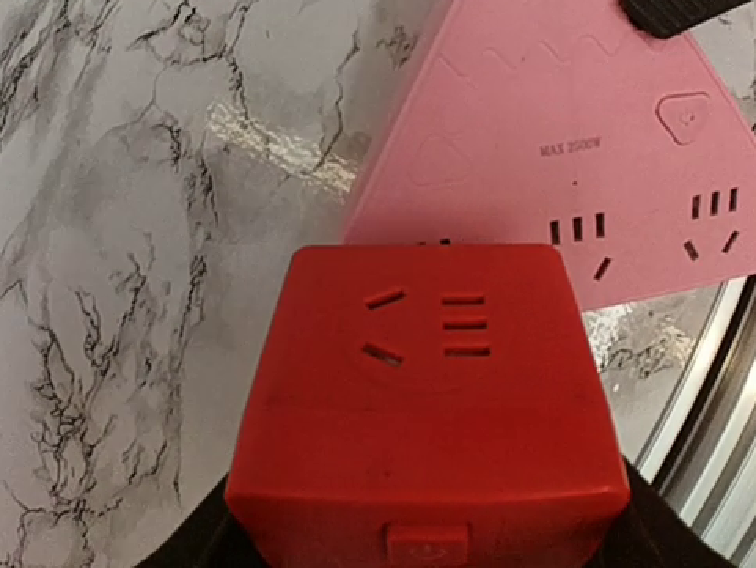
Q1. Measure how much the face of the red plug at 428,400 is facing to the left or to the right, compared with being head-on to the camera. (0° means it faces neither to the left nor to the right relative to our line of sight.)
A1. 0 degrees.

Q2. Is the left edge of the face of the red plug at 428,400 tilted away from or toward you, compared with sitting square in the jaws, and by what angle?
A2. 1 degree toward me.

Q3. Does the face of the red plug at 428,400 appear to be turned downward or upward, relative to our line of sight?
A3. Upward.

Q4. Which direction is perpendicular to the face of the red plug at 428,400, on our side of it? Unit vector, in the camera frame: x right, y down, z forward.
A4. x=-0.05, y=-0.76, z=-0.64

